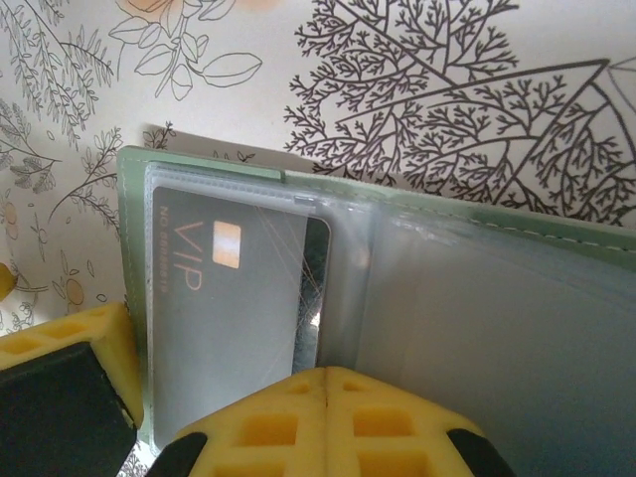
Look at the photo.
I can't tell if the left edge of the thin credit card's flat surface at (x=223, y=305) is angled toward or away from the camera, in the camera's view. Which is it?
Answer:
away
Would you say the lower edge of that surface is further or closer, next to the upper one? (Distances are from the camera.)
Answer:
further
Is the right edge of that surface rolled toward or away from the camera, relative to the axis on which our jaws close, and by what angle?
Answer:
toward by 27°
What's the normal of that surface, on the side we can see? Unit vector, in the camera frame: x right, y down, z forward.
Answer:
[-0.46, 0.18, -0.87]
